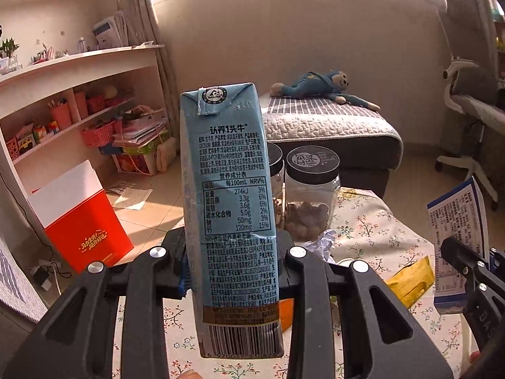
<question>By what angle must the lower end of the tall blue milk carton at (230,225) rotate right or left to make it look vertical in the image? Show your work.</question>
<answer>Ends: lower (242,361); upper (218,84)
Result: Turn it left by 5 degrees</answer>
